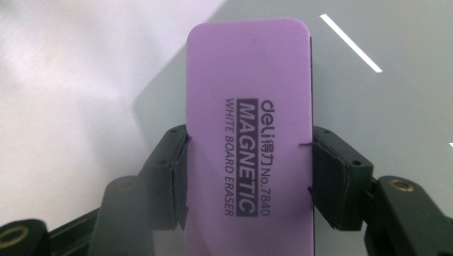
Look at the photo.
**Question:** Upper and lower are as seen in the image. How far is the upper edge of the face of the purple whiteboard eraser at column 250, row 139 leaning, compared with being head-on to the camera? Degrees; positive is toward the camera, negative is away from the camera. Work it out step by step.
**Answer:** Normal (right, down, forward): (-0.11, -0.09, -0.99)
Result: -2

